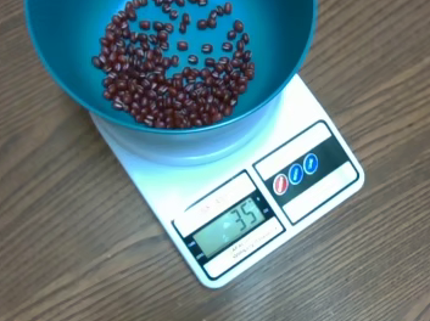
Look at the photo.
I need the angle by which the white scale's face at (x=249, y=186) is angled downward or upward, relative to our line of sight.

up by 7 degrees

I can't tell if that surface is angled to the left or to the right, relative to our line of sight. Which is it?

right

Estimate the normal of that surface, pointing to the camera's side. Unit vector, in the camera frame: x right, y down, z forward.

[0.07, -0.18, -0.98]

